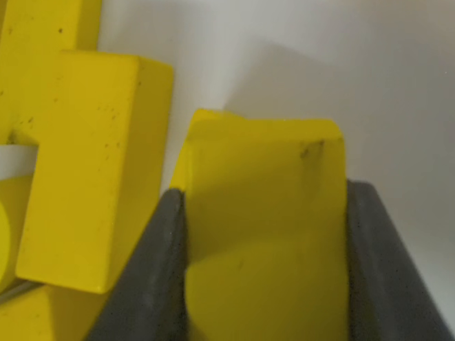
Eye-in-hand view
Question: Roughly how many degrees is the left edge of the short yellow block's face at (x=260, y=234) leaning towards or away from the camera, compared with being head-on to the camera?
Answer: 6° towards

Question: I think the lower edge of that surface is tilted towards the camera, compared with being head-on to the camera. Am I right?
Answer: no

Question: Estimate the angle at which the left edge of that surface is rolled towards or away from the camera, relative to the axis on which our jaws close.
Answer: 3° towards

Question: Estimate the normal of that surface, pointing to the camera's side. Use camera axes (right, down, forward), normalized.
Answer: [0.04, 0.09, -1.00]

